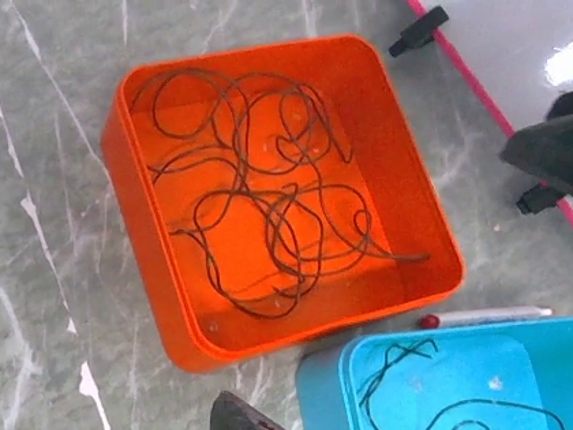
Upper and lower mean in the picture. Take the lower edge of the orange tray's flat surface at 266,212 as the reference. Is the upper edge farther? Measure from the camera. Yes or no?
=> Yes.
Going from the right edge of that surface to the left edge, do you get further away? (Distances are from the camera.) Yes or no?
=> No.
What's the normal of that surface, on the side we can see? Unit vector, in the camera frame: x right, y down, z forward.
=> [0.44, -0.37, -0.82]
